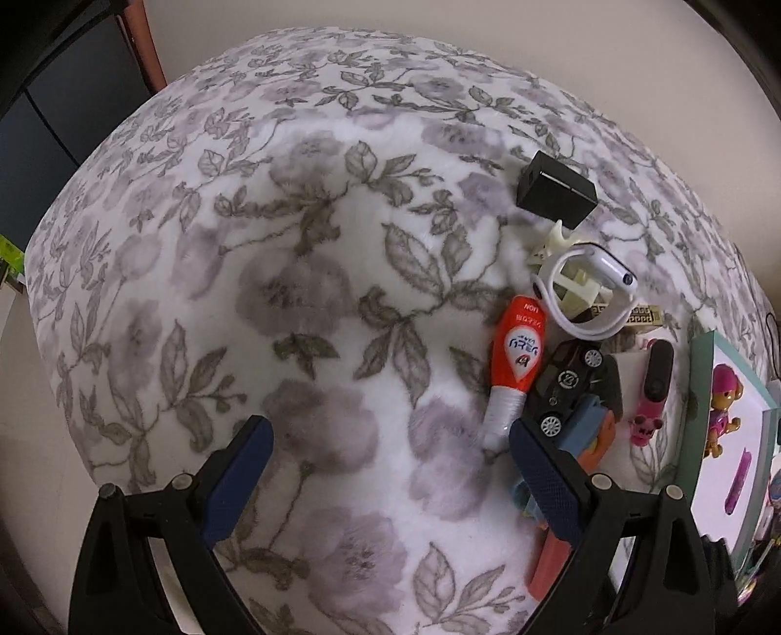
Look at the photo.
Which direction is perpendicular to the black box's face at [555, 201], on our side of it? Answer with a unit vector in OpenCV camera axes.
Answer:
[-0.26, 0.89, -0.38]
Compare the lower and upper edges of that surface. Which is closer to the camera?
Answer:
The upper edge.
